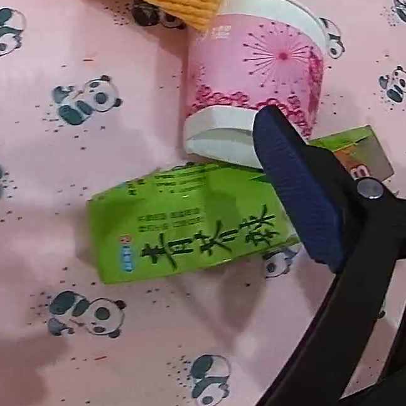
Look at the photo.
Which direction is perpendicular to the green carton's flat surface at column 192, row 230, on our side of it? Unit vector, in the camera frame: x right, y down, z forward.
x=0.18, y=-0.39, z=-0.90
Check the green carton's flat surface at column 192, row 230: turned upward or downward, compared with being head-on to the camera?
Up.
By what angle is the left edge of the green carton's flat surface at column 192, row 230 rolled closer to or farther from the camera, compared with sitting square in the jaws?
1° farther.
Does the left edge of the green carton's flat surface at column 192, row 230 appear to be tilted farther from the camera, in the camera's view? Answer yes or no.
No.
